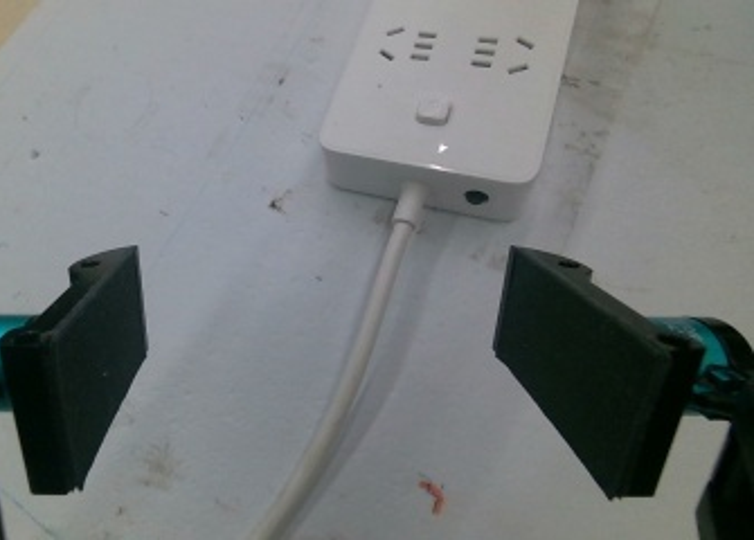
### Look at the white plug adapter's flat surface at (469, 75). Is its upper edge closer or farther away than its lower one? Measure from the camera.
Farther away.

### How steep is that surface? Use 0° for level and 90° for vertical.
1 degree.

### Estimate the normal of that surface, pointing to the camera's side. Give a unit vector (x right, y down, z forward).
[-0.03, -0.41, -0.91]

